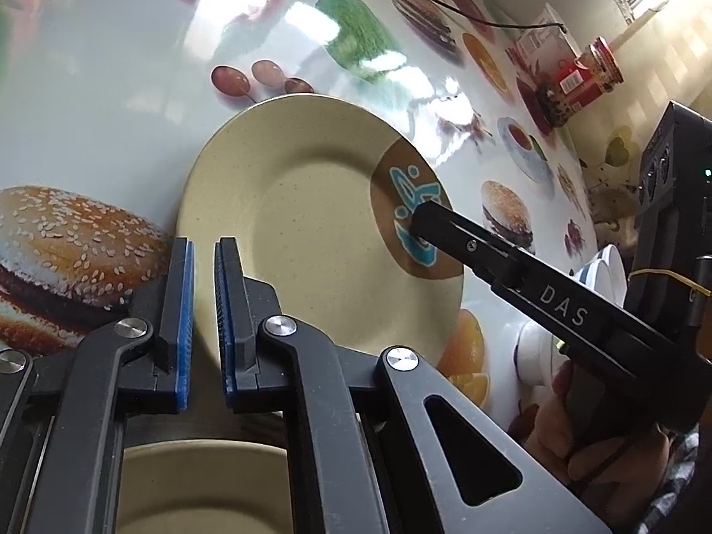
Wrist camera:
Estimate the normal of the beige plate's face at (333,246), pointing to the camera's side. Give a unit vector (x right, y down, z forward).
(0.64, -0.09, -0.76)

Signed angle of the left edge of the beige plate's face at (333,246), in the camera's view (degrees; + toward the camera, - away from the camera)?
37

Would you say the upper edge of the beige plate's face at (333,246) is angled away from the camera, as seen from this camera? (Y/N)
Y

